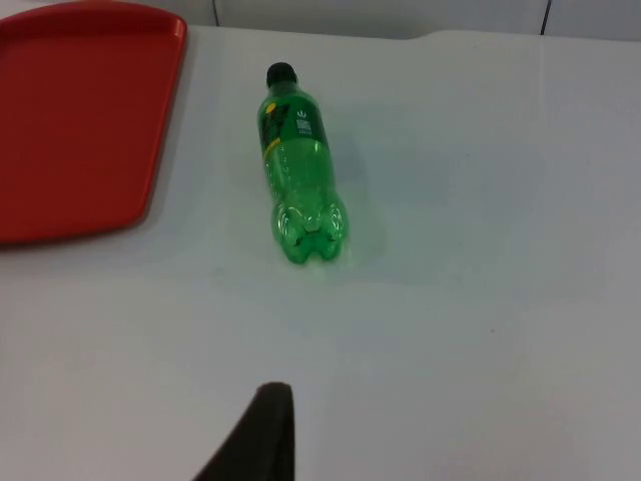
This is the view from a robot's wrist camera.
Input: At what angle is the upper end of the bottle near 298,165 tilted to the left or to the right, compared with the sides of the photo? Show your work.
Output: Ends: upper 279,62; lower 315,262
Result: left by 10 degrees
